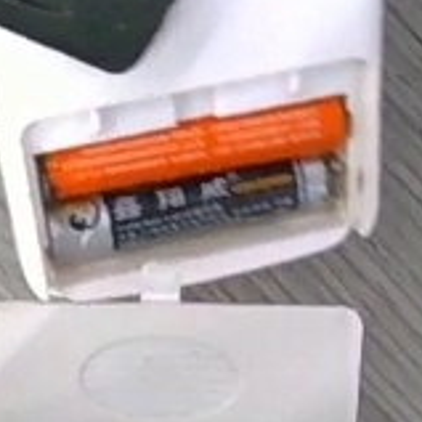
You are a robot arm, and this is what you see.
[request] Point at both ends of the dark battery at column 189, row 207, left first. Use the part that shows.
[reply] column 47, row 238 and column 332, row 176
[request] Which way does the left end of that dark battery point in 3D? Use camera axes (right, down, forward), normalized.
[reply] (-0.97, 0.21, -0.16)
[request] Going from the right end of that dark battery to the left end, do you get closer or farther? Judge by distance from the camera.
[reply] closer
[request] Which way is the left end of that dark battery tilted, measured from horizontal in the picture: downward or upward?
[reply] down
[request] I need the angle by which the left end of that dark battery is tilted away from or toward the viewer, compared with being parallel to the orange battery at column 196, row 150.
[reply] 3° away
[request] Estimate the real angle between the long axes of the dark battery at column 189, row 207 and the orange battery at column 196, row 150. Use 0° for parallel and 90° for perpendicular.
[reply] 3°
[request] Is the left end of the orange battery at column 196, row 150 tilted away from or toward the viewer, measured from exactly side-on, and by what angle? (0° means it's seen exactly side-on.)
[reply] 12° toward
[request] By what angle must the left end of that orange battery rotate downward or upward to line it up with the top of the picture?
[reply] turn it 11° up
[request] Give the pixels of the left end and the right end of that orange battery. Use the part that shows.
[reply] column 47, row 178 and column 346, row 121
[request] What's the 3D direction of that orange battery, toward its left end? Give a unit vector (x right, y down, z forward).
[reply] (-0.96, 0.19, -0.20)
